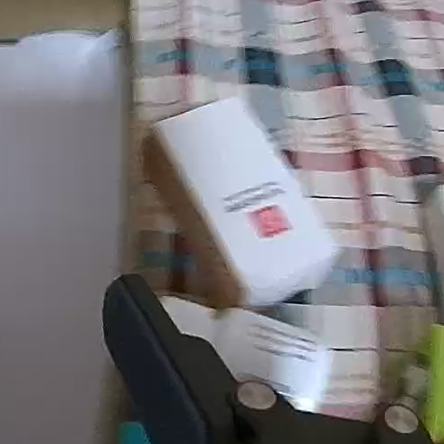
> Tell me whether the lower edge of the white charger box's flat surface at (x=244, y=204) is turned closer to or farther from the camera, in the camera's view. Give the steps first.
Normal (right, down, forward): x=0.20, y=-0.54, z=-0.82
Result: Closer to the camera
